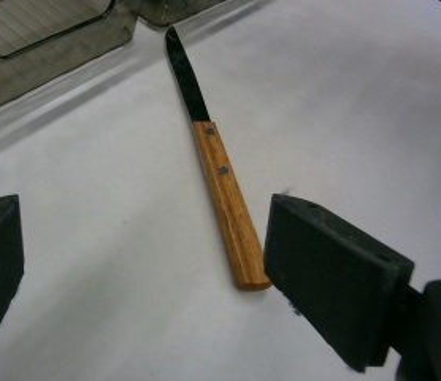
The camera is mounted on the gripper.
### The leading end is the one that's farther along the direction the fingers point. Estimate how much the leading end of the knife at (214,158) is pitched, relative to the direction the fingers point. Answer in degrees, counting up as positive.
38

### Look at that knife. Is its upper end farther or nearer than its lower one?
Farther.

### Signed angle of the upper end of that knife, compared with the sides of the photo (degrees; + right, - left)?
-19

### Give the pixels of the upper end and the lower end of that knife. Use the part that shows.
(169,28) and (258,289)

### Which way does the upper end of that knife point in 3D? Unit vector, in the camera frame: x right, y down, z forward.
[-0.26, -0.82, 0.51]

